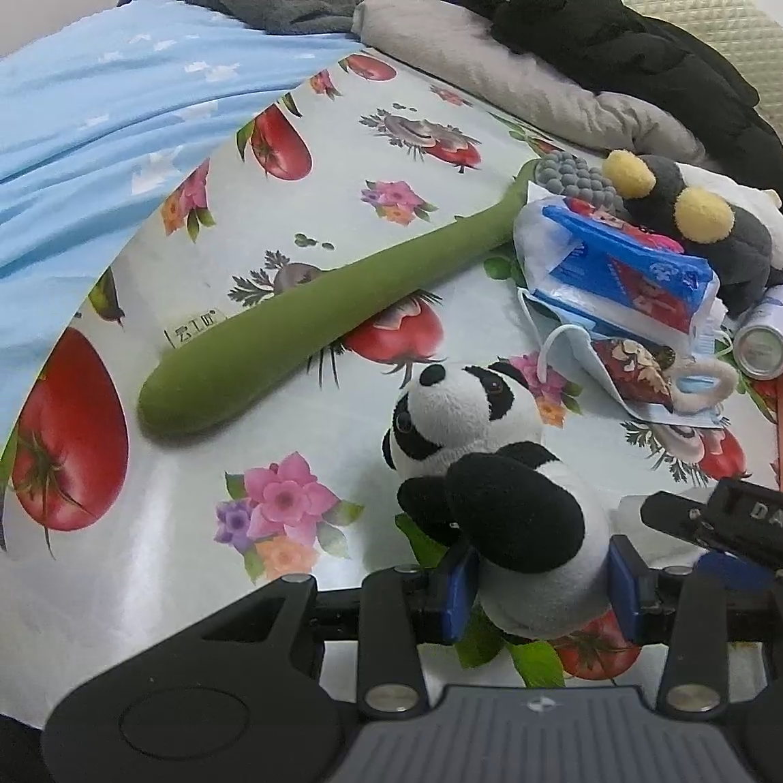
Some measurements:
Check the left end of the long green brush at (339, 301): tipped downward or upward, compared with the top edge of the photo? downward
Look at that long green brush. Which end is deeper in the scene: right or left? the right end
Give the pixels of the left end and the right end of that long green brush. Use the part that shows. (142, 426) and (554, 202)
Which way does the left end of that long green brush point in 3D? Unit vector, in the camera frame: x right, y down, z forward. (-0.62, 0.48, -0.62)
